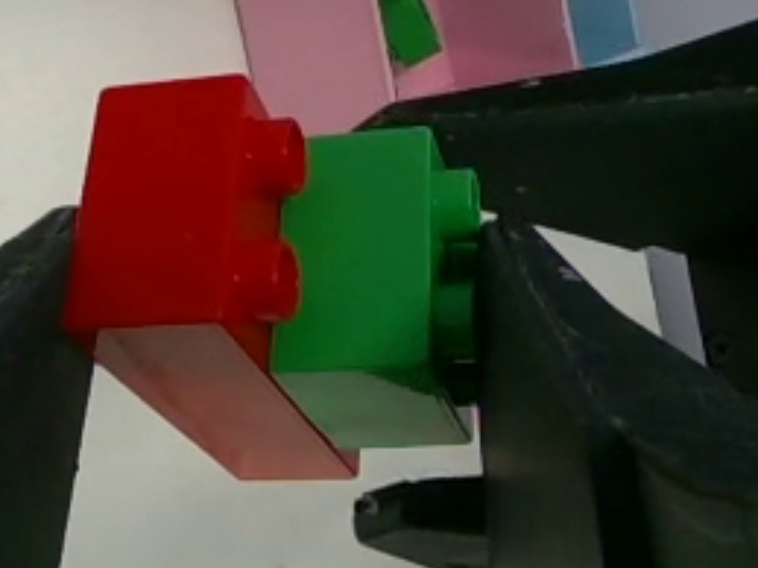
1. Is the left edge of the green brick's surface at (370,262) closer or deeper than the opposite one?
Deeper
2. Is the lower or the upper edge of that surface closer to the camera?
Lower
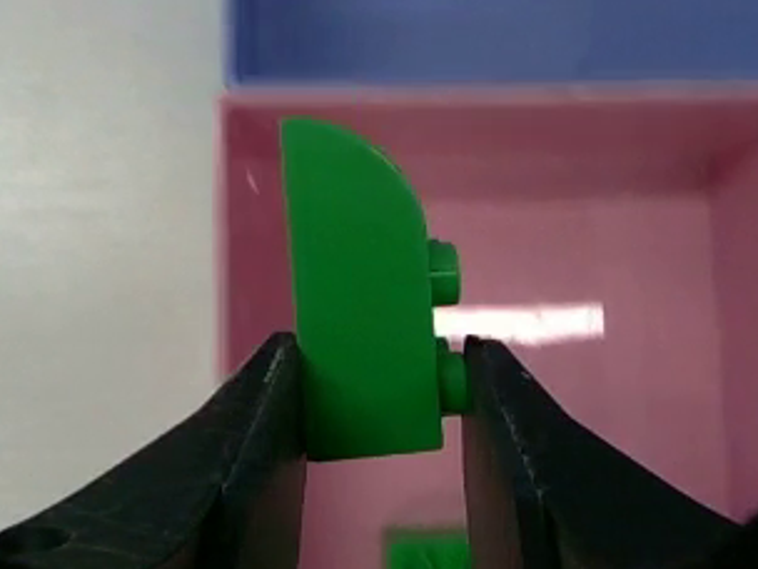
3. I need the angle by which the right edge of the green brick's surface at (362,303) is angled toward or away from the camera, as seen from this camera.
Away by 2°
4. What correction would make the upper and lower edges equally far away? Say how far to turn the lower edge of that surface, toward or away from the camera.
Turn it toward the camera by 4°
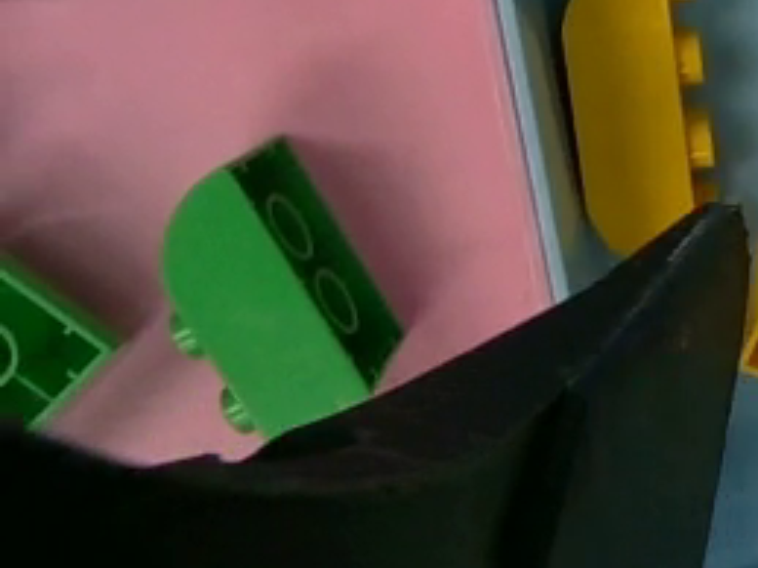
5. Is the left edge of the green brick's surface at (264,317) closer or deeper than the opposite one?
Deeper
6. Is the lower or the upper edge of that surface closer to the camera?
Upper
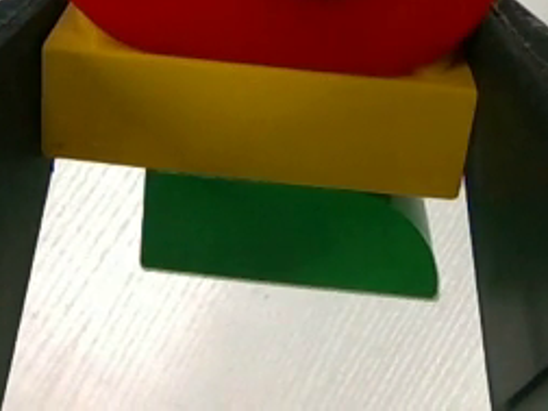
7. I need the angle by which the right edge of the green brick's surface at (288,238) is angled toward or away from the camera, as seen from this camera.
Toward by 3°
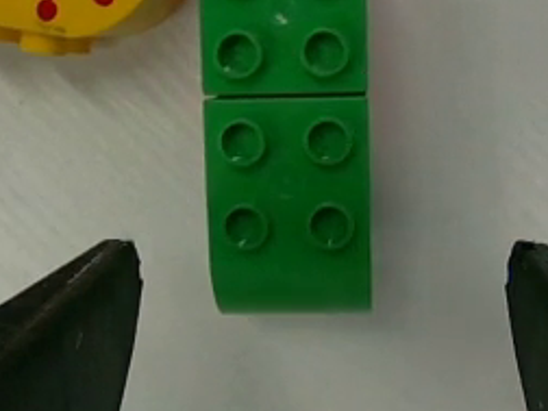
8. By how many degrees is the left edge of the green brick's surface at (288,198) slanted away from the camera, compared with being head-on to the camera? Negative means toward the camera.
4
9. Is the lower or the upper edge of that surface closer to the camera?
Upper
